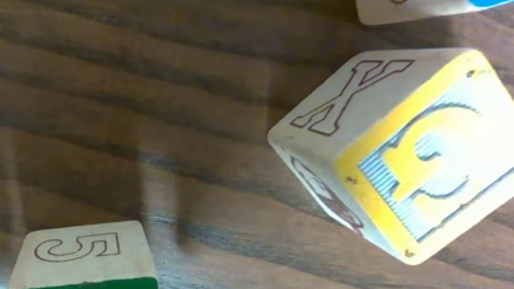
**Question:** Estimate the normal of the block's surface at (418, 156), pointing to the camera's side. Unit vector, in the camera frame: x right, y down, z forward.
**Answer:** x=0.35, y=0.19, z=-0.92

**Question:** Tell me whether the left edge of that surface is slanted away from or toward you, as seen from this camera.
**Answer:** toward

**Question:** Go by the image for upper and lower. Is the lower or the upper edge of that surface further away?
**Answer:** lower

